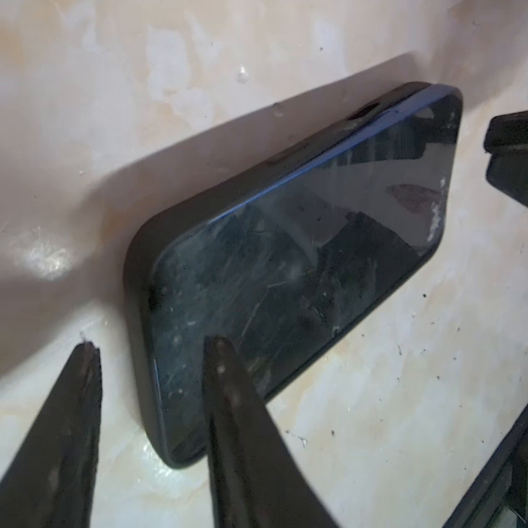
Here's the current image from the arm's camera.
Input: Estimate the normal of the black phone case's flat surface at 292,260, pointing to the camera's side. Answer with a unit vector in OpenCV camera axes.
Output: [0.70, 0.41, -0.58]
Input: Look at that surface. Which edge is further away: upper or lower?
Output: the lower edge
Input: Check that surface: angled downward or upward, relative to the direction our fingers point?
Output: upward
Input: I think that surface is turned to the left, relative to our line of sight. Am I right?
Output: no
